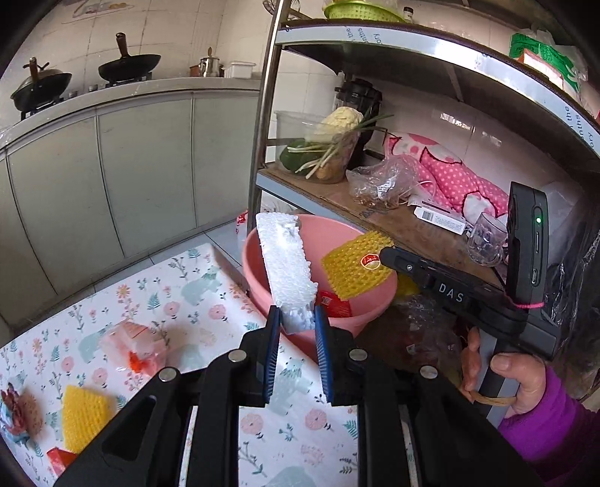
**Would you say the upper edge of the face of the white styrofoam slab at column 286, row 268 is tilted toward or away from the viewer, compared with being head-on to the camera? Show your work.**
Normal (right, down, forward): x=0.06, y=-0.66, z=-0.75
Result: away from the viewer

